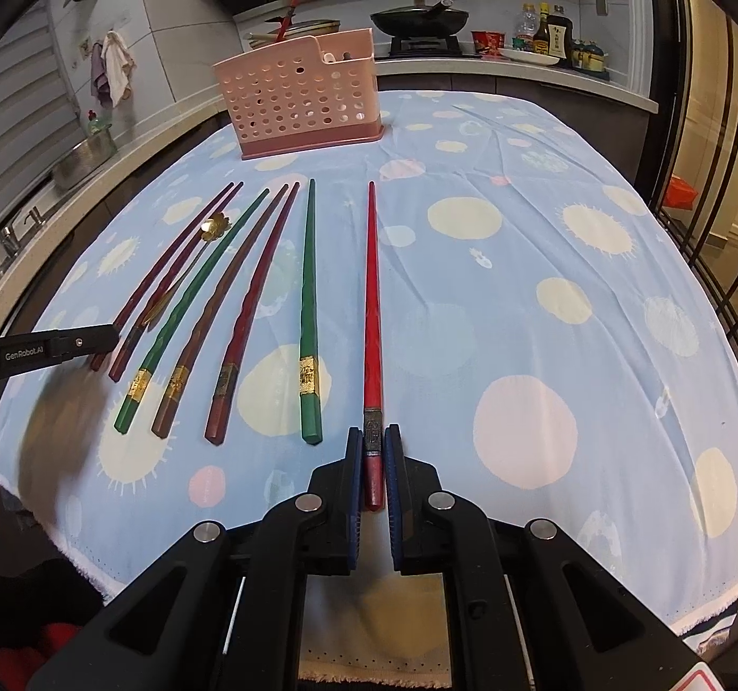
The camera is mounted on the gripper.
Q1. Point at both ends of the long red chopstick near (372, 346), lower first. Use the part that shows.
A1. (373, 511) and (371, 181)

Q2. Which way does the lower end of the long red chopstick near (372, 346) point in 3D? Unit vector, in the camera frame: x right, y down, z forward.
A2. (0.00, 0.78, -0.62)

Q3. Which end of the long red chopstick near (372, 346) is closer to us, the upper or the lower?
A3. The lower end

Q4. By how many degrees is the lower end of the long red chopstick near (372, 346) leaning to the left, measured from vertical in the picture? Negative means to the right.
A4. 0

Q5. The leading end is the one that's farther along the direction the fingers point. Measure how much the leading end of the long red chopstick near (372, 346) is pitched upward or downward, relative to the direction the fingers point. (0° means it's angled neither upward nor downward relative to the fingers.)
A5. 39 degrees upward

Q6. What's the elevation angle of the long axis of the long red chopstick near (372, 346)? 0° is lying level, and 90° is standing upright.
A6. 2 degrees

